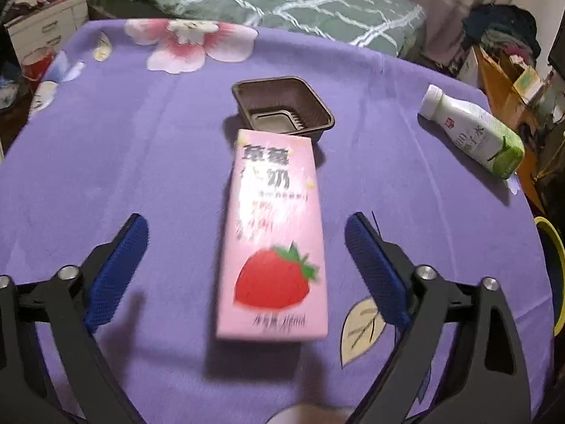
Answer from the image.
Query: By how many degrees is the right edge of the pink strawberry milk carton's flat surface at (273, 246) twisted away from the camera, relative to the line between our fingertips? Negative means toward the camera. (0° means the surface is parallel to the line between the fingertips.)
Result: 5
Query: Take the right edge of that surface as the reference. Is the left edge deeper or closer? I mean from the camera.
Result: closer
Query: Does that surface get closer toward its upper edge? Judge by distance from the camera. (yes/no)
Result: no
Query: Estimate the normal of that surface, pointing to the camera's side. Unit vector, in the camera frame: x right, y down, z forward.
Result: (0.22, -0.47, -0.86)
